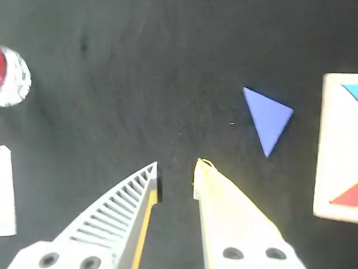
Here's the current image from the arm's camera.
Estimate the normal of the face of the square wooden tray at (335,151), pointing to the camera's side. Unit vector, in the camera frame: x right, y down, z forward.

[-0.29, -0.04, -0.96]

